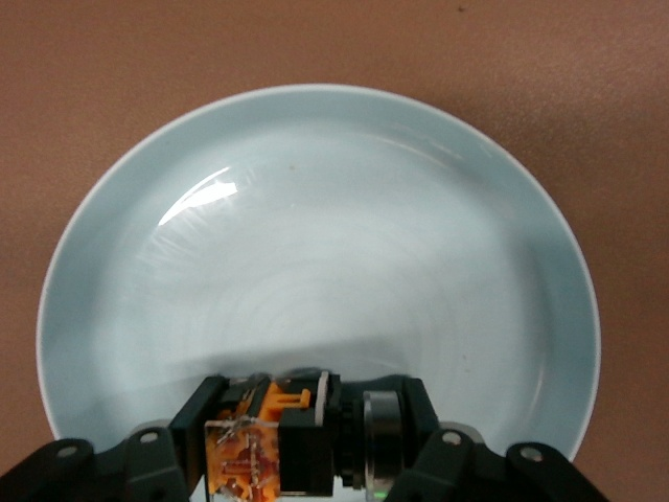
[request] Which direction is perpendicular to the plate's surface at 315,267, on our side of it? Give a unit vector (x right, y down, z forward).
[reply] x=-0.01, y=0.20, z=-0.98
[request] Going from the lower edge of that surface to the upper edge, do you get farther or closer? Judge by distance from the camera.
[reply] Closer
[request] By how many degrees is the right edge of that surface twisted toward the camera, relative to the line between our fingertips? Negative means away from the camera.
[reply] 0
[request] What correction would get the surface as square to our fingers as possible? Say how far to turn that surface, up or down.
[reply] Turn it 7 deg up
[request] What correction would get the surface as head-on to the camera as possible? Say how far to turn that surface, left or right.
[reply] Turn it 3 deg right
